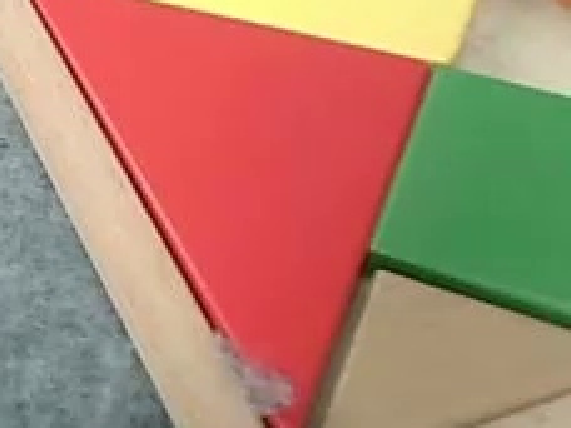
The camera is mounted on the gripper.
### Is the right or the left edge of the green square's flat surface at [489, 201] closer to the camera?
left

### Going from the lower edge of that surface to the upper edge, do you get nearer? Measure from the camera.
no

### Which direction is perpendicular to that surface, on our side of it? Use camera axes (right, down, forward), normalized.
x=0.09, y=-0.47, z=-0.88

